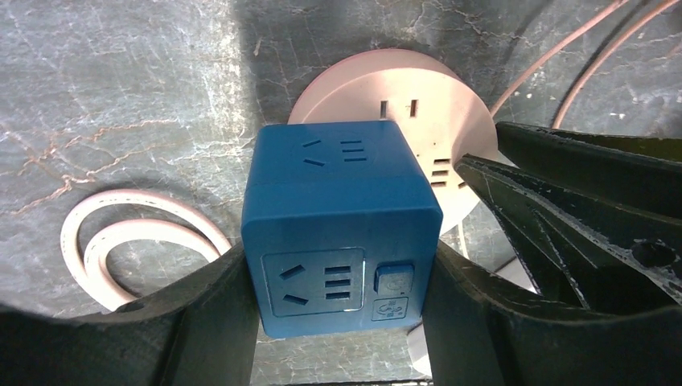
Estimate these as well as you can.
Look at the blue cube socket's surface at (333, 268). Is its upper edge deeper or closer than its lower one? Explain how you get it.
Normal (right, down, forward): (0.08, 0.57, -0.82)
Result: closer
